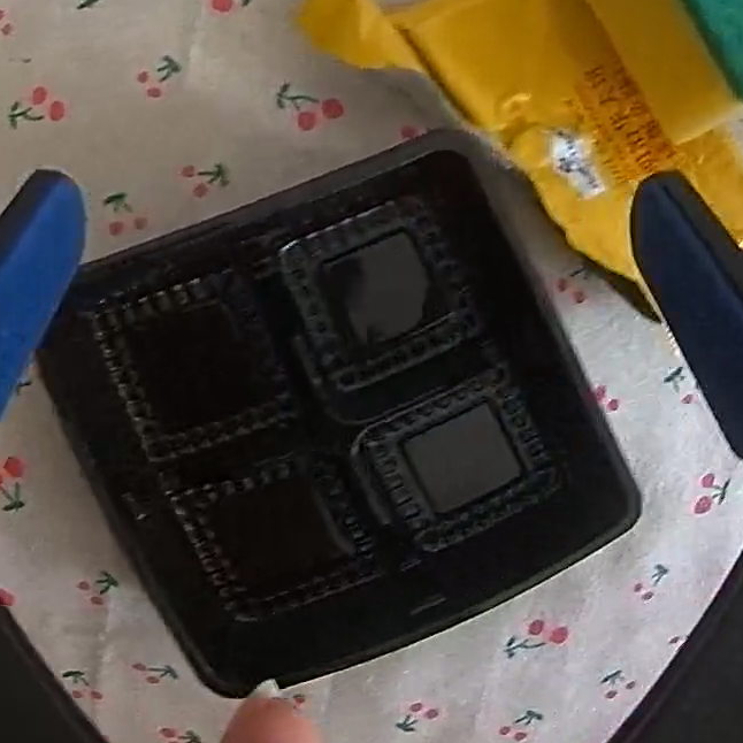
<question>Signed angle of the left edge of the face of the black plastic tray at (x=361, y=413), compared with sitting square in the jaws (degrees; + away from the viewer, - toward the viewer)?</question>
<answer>-5</answer>
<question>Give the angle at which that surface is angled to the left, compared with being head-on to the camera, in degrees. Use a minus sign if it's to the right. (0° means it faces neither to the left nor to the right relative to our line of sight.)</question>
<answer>-7</answer>
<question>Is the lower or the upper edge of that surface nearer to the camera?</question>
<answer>upper</answer>
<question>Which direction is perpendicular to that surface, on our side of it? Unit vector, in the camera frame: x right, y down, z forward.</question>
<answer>x=0.13, y=0.12, z=-0.98</answer>
